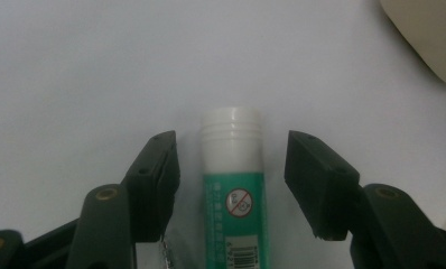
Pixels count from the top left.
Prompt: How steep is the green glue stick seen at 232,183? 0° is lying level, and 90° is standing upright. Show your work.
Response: Ends: upper 228,108; lower 237,268
Axis, lower to upper (right, down, forward): [-0.05, -0.97, 0.22]
Up: [0.13, -0.17, -0.98]
Result: 3°

